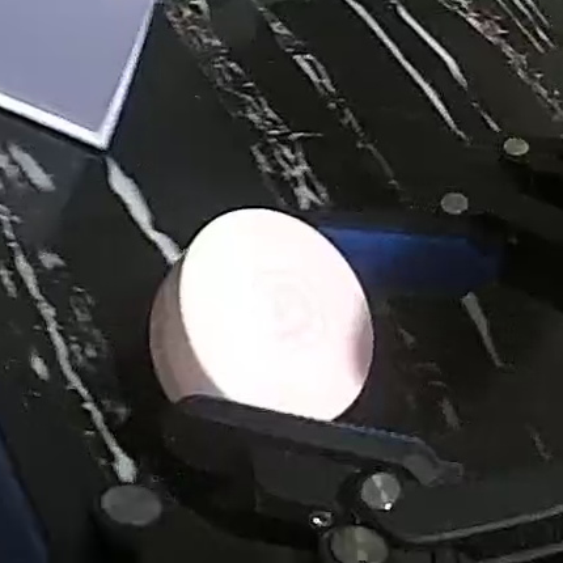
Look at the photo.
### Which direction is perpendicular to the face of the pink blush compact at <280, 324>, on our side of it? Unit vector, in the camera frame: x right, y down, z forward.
(0.43, -0.46, -0.78)

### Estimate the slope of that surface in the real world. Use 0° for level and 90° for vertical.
4 degrees

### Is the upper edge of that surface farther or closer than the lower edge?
farther

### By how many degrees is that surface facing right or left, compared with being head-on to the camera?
right by 28 degrees

